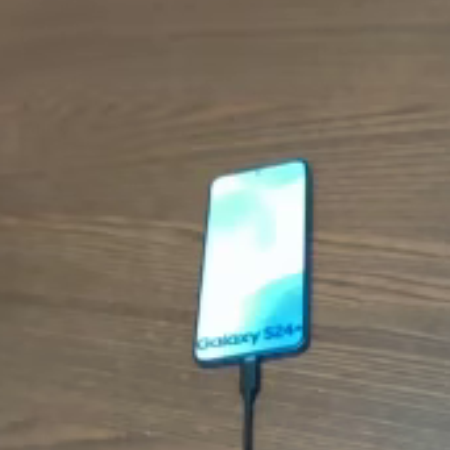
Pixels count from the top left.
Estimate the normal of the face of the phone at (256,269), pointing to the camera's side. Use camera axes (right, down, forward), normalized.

(-0.38, -0.61, -0.70)

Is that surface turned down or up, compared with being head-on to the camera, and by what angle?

up by 38 deg

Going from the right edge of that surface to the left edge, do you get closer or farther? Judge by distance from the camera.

farther

